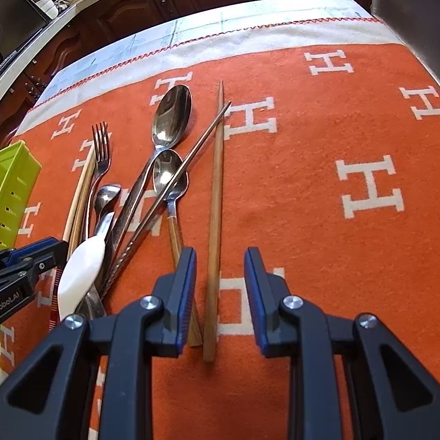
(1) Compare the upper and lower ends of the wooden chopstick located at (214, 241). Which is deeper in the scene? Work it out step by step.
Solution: Ends: lower (209, 361); upper (220, 119)
Axis, upper to lower (right, down, forward): x=-0.03, y=0.92, z=-0.38
Result: The upper end
